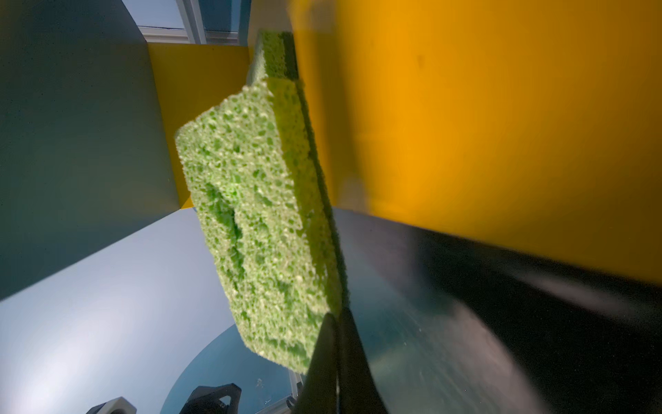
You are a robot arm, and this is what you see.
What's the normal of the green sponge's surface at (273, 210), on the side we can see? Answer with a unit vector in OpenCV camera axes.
[-0.55, 0.30, -0.78]

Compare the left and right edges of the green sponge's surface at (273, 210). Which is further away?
Left.

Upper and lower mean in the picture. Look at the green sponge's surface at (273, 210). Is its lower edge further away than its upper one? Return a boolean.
True

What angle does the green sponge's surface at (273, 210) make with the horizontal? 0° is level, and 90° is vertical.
32°.

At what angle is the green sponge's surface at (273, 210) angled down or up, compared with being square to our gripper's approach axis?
Up by 9°.

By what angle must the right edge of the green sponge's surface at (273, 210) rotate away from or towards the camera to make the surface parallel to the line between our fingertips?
Turn it away from the camera by 34°.

